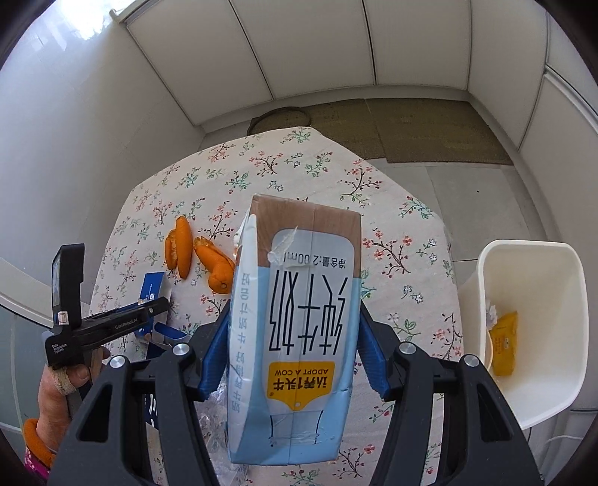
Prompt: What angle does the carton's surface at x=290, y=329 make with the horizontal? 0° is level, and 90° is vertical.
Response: 33°.

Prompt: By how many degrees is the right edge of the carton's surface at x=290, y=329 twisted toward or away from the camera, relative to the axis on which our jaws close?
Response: 13° away.

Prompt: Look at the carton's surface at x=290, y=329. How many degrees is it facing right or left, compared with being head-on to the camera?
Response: 12° right.

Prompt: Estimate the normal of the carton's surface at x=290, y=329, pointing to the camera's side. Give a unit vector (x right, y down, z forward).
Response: x=0.24, y=-0.18, z=-0.95

